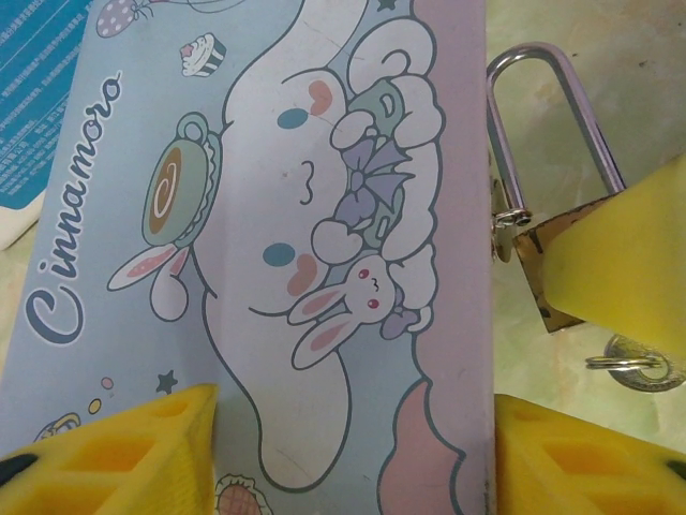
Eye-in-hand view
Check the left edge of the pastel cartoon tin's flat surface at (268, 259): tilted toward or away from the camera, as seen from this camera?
Away from the camera
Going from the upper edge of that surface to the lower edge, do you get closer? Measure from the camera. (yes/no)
Yes
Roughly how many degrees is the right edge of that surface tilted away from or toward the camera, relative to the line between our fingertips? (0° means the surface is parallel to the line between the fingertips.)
21 degrees toward the camera
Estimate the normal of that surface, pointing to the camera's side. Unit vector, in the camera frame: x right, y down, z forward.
x=-0.37, y=-0.20, z=-0.91
